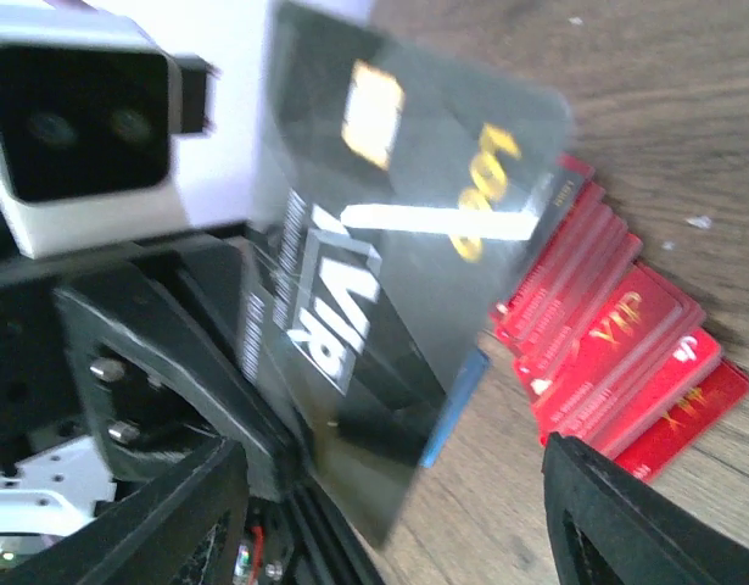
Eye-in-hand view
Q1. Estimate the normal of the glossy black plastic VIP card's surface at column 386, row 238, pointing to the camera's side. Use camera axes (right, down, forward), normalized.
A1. x=-0.70, y=0.24, z=-0.67

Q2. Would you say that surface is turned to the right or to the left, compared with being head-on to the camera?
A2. To the left

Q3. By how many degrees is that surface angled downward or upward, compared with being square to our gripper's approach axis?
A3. Upward by 6 deg

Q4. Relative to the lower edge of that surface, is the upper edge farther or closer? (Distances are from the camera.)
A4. Closer

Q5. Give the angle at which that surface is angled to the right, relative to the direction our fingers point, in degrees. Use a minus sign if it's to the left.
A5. -42

